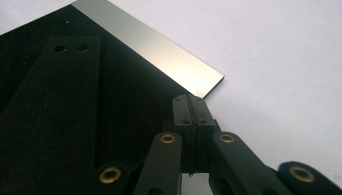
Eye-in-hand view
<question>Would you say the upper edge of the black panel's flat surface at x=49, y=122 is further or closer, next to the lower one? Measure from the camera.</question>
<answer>further</answer>
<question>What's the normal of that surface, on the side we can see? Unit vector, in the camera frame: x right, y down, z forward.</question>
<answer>(0.05, -0.53, -0.85)</answer>
